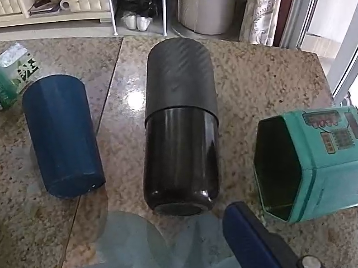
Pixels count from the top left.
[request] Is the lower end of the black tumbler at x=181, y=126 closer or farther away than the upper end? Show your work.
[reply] Ends: lower x=180, y=215; upper x=177, y=38
Axis, upper to lower (right, down, forward): [0.01, 0.91, -0.42]
Result: closer
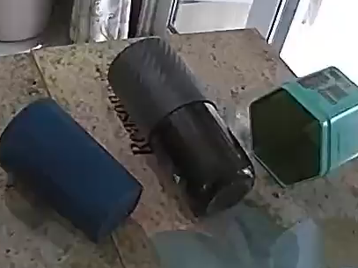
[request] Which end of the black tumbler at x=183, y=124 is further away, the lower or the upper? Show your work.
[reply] Ends: lower x=232, y=205; upper x=131, y=43
Axis, upper to lower (right, down, forward): [0.47, 0.77, -0.43]
Result: upper
